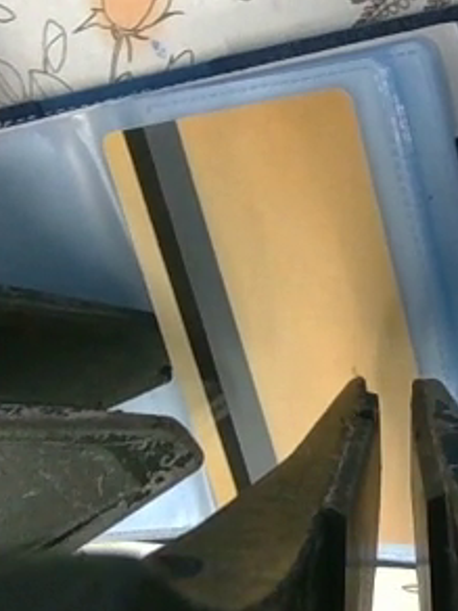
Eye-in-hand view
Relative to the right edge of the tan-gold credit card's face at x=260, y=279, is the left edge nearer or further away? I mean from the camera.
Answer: further away
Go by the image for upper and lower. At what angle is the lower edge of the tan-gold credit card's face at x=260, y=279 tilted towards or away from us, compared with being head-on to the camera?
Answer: 22 degrees away
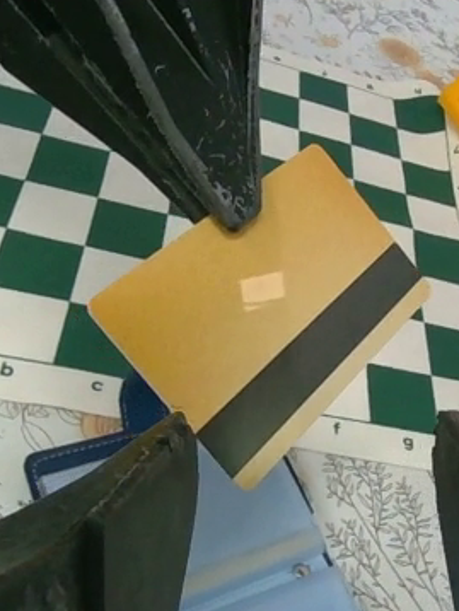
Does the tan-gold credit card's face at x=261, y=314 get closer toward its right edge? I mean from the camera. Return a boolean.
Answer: false
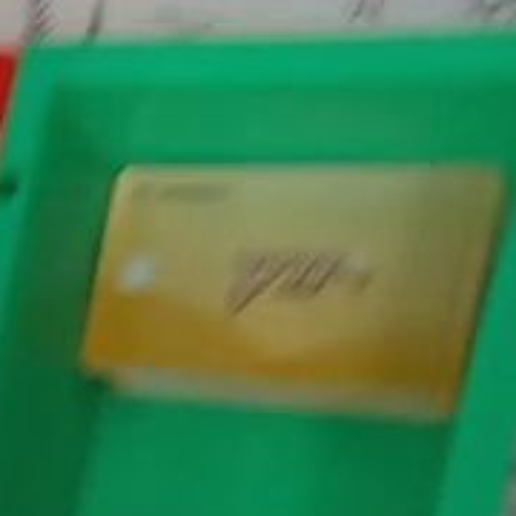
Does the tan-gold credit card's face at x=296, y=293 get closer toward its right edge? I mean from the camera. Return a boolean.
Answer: true
